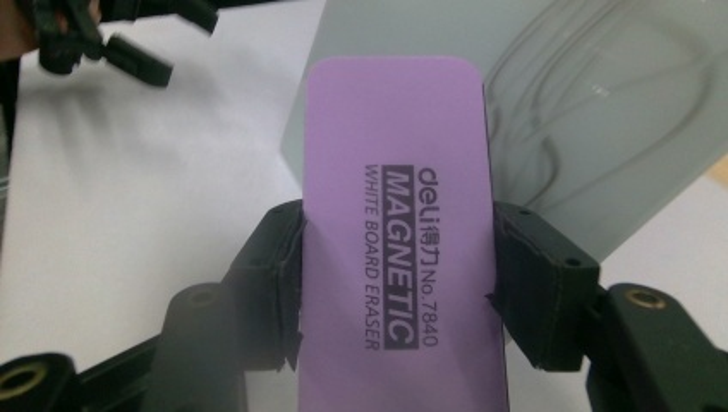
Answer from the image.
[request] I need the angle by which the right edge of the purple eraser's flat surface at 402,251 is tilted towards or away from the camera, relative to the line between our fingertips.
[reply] 4 deg towards
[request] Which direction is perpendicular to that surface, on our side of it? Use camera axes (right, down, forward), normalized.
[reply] [-0.05, -0.15, -0.99]
